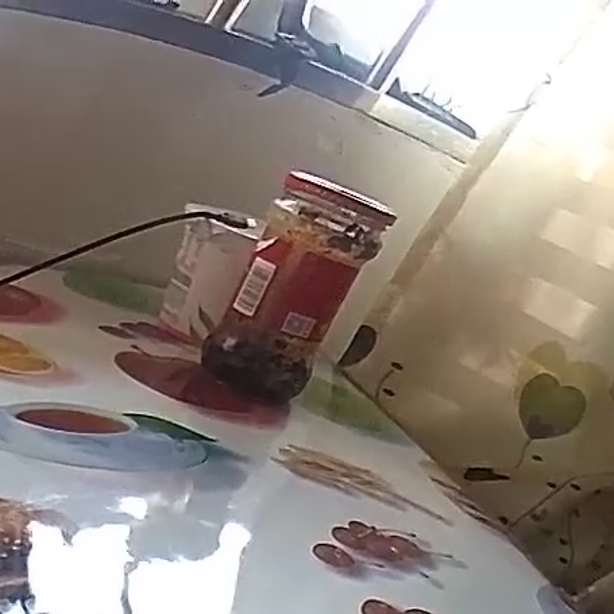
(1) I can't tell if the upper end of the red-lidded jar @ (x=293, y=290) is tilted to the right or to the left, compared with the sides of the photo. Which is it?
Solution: right
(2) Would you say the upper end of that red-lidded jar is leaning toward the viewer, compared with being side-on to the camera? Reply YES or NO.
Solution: YES
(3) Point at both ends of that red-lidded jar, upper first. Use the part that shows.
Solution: (x=346, y=188) and (x=244, y=395)
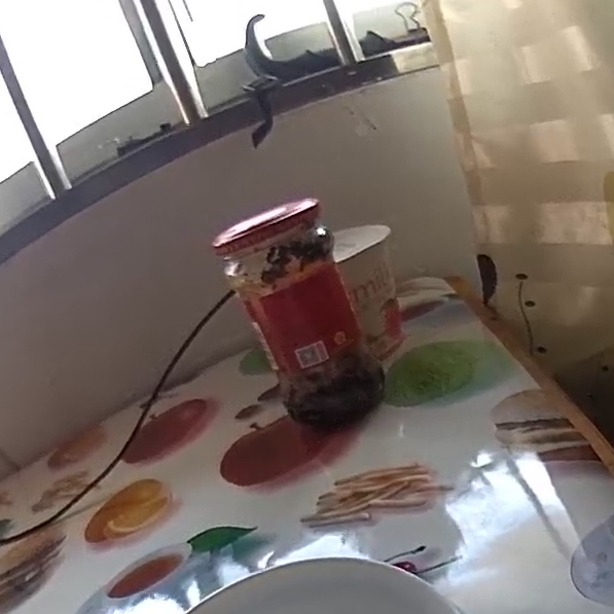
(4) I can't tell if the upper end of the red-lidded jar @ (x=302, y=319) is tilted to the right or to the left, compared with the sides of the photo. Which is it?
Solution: left
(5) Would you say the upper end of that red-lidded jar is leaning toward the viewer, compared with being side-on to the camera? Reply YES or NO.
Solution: YES
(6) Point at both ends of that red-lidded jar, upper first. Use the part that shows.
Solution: (x=257, y=214) and (x=349, y=424)
